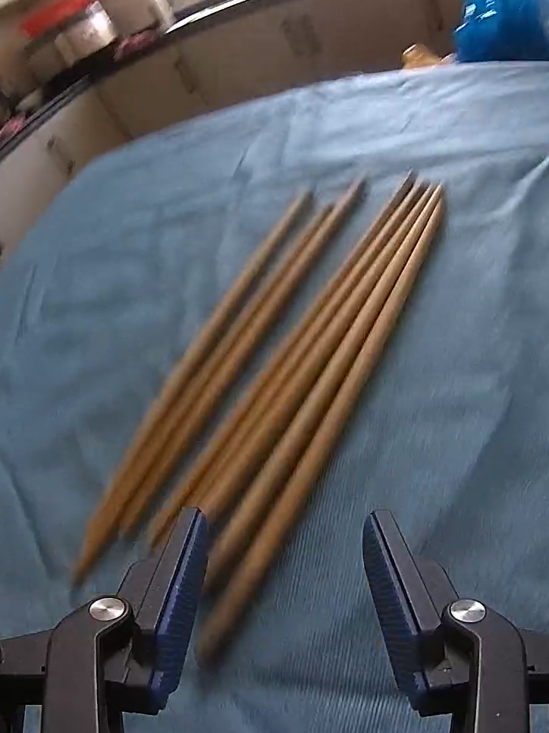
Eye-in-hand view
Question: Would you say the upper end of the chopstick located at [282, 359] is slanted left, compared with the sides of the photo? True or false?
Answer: false

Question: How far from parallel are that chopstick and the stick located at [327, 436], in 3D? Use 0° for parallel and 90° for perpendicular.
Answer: 5 degrees

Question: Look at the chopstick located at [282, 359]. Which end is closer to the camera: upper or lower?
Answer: lower

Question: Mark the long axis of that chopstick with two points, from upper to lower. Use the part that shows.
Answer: [416, 177] and [150, 545]

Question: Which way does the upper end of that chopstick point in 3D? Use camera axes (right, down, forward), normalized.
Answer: x=0.55, y=-0.76, z=0.35

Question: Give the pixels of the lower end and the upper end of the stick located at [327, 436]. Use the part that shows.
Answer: [200, 660] and [442, 206]

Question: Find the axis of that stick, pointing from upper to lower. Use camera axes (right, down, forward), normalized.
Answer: x=-0.48, y=0.78, z=-0.40

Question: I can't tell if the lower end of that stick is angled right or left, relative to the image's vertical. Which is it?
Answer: left

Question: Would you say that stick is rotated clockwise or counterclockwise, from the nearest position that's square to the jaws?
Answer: clockwise

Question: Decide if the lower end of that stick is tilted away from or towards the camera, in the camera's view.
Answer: towards

